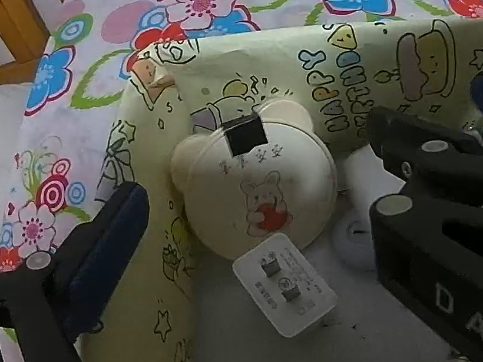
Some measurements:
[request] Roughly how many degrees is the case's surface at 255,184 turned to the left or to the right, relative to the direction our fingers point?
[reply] 18 degrees right
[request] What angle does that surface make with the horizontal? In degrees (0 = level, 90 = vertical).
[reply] 49 degrees
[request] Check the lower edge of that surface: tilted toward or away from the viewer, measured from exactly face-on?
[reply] Away
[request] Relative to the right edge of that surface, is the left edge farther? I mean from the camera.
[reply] No
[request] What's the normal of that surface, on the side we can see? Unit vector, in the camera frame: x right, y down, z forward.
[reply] (0.20, 0.30, -0.93)
